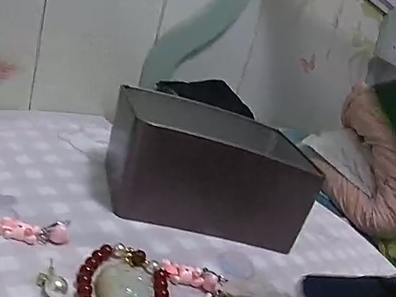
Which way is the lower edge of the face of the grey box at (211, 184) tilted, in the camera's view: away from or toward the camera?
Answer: Away from the camera
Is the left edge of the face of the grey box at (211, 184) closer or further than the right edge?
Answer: Closer
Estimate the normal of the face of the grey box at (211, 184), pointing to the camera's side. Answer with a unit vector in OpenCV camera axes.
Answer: (0.25, 0.38, -0.89)
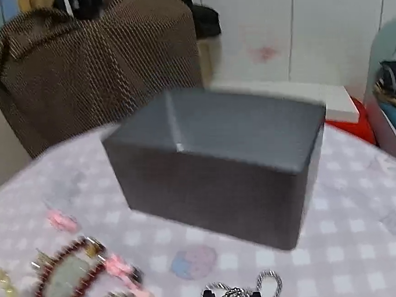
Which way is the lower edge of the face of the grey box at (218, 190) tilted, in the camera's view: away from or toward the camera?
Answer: Away from the camera
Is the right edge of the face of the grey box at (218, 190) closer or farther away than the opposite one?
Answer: Closer
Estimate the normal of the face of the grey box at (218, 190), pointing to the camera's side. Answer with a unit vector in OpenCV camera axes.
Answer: (-0.45, 0.53, -0.72)
